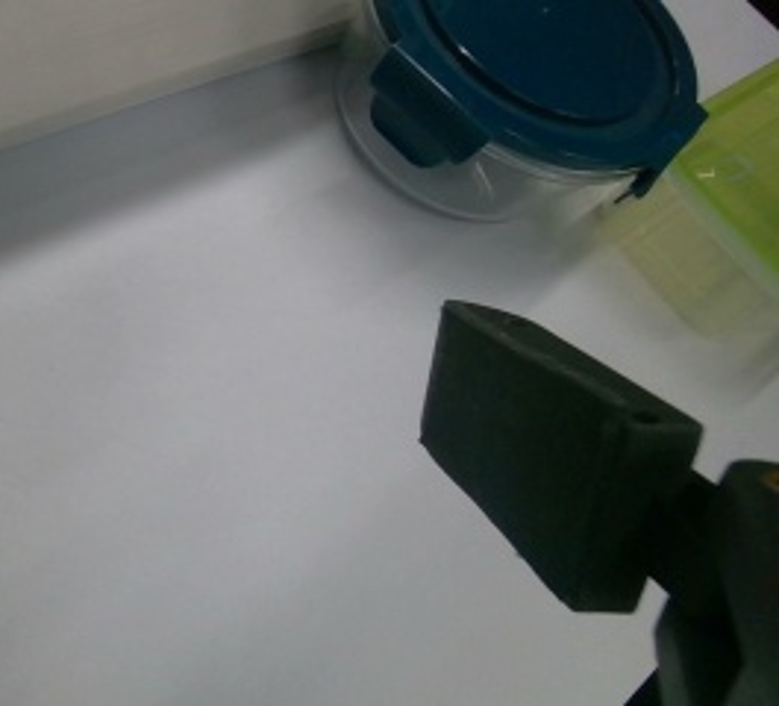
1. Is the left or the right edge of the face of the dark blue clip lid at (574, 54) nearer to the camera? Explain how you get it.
Normal (right, down, forward): x=0.53, y=-0.30, z=-0.80
Result: Left.
